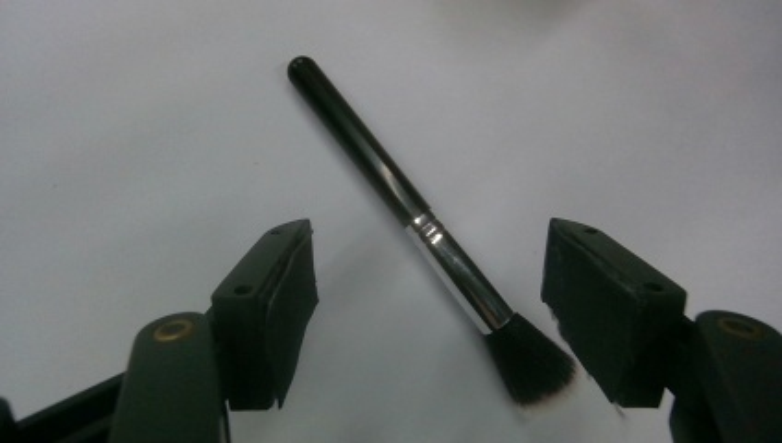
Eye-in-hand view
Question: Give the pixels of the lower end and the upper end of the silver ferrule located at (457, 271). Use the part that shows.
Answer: (501, 326) and (416, 218)

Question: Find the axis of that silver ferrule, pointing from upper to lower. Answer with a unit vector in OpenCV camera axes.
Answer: [0.61, 0.79, -0.08]

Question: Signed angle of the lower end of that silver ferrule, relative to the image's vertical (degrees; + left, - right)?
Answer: -38

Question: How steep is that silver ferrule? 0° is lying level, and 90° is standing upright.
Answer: 0°

